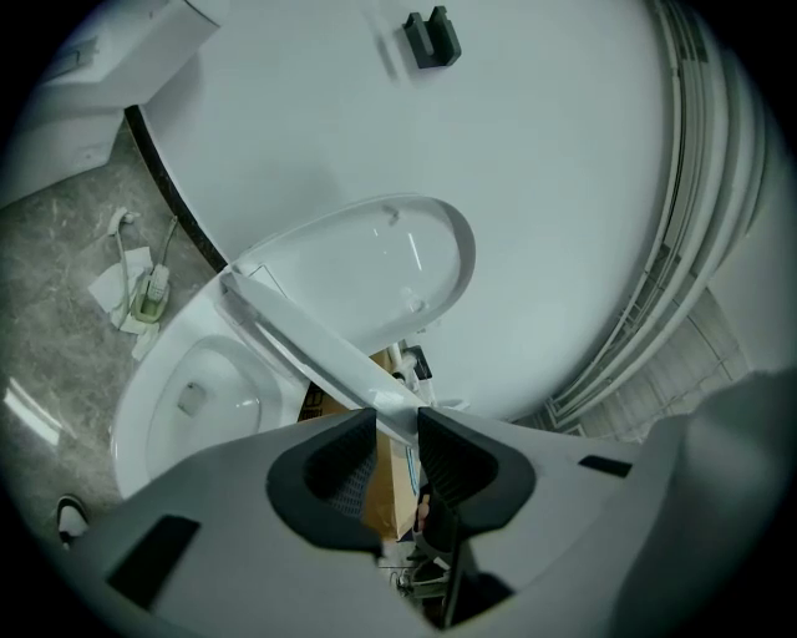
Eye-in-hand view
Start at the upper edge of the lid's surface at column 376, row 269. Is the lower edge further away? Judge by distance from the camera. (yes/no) yes
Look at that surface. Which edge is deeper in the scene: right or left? the right edge
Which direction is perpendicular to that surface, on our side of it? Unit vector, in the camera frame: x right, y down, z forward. (0.24, 0.58, -0.78)
